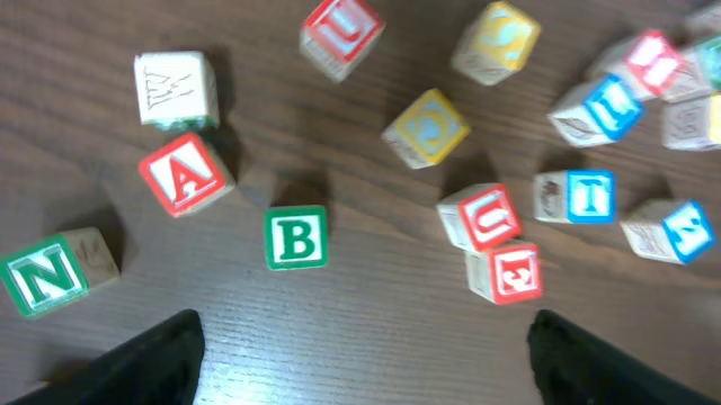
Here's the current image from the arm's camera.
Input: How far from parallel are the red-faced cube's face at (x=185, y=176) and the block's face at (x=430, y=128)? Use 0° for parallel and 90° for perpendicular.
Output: 1°
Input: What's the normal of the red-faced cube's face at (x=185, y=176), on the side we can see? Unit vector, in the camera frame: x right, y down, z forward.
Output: (0.16, 0.04, -0.99)
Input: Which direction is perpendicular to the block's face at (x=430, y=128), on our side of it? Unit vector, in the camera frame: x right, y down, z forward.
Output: (0.15, 0.02, -0.99)
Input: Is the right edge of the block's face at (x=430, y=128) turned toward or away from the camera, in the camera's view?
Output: away
